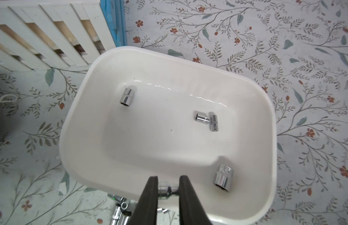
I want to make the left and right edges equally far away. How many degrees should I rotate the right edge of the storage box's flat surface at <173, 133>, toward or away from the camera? Turn it 5° toward the camera.
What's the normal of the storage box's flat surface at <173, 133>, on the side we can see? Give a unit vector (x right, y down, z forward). (0.09, -0.25, -0.96)
